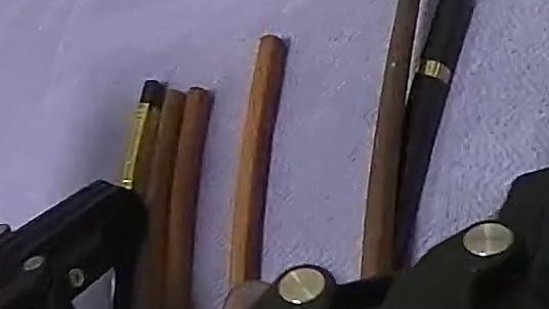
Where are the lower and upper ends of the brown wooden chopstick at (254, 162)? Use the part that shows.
(243, 290) and (276, 36)
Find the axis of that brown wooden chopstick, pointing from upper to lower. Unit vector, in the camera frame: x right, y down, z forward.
x=-0.18, y=0.96, z=-0.24
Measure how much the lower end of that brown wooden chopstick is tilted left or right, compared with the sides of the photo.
7 degrees left
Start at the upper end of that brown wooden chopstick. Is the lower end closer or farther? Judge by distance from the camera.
closer
